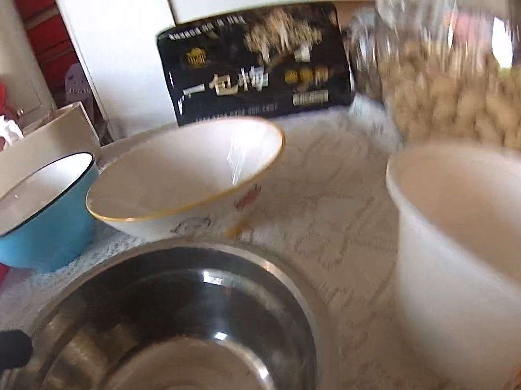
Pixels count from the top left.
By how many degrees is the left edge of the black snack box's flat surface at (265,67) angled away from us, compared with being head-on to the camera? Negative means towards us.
-1
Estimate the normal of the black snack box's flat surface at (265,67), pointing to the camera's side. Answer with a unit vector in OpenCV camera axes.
x=0.01, y=0.25, z=-0.97
